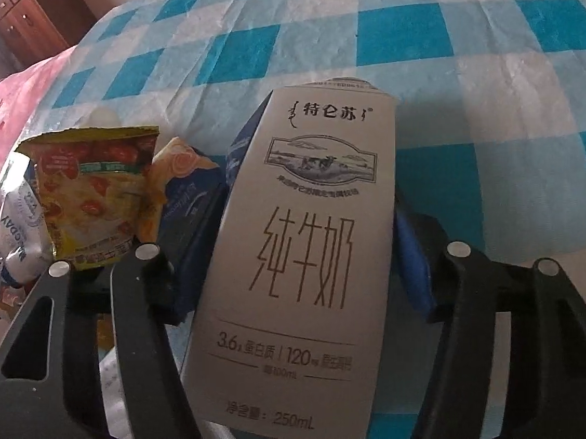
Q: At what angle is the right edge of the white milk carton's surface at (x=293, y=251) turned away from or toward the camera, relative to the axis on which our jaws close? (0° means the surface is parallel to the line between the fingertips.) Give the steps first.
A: Normal (right, down, forward): (-0.01, -0.41, -0.91)
Line between the fingertips: (1.00, 0.01, -0.04)
Result: 1 deg away
